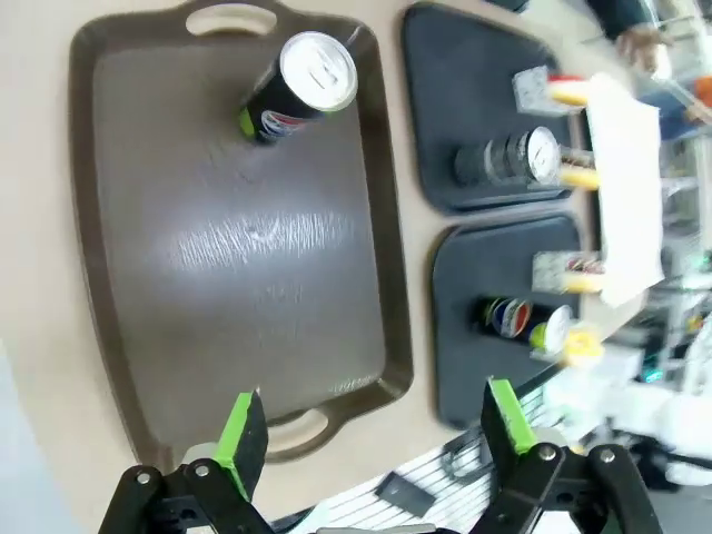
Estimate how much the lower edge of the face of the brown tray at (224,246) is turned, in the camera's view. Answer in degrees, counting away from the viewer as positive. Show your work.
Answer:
Normal (right, down, forward): [0.50, 0.08, -0.86]
Result: 2
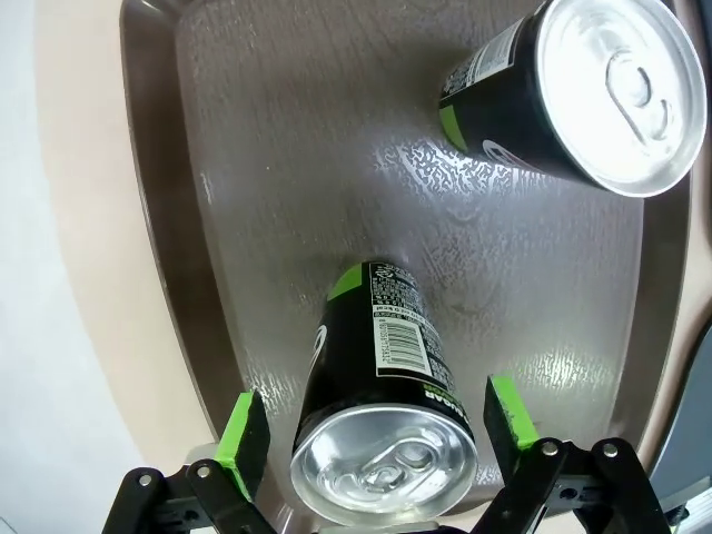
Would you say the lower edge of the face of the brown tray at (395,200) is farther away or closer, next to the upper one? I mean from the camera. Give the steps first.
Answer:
Normal (right, down, forward): [-0.01, 0.32, -0.95]
Result: farther away
